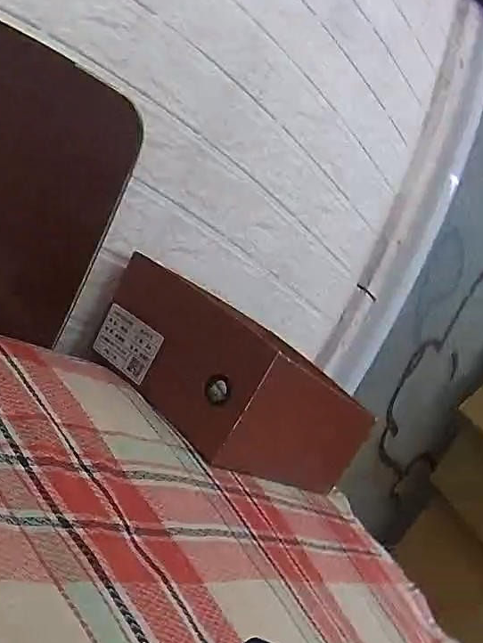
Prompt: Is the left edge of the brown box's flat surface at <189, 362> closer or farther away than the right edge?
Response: farther away

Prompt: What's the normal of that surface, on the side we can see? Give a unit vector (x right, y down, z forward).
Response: x=-0.48, y=-0.23, z=-0.85

